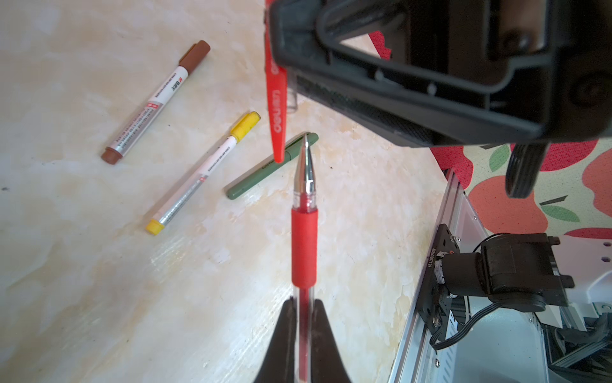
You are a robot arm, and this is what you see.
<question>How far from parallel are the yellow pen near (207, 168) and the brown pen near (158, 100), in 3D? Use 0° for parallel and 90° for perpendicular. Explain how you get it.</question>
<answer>Ends: lower (149, 232); upper (257, 112)
Axis, upper to lower (right, down, forward): x=-0.40, y=0.74, z=-0.54
Other ends: upper (206, 42); lower (107, 162)
Other axis, lower to upper: x=0.24, y=-0.85, z=0.48
Result: 12 deg</answer>
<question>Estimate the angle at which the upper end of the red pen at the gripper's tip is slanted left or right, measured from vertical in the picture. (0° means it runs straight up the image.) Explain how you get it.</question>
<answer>Ends: upper (305, 134); lower (303, 382)
Result: 0 deg</answer>
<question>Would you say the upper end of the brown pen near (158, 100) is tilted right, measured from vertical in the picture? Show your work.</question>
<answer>Ends: upper (206, 42); lower (107, 162)
Result: Yep</answer>
